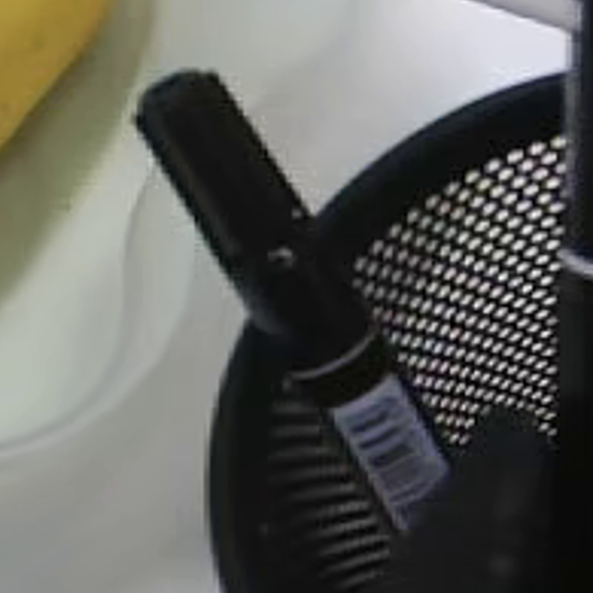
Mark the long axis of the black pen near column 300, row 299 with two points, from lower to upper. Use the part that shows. column 433, row 513 and column 162, row 78
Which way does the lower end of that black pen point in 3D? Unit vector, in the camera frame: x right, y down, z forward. x=0.46, y=0.76, z=0.47
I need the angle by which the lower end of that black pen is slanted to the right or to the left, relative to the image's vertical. Right by 32°
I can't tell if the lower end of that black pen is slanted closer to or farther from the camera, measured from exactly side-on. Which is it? Farther
